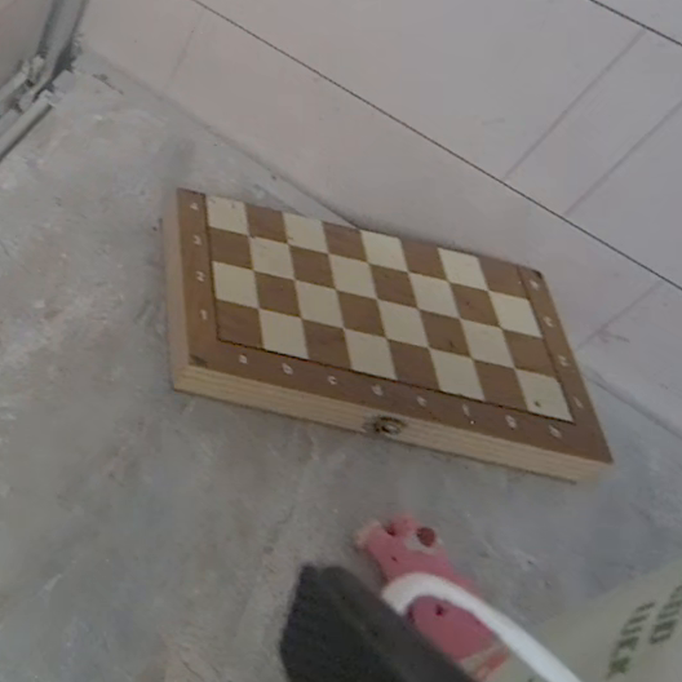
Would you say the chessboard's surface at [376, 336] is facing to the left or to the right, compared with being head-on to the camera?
right

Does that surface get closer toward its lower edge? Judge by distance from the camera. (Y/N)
Y

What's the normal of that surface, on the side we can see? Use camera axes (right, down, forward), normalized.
x=0.48, y=-0.50, z=-0.72

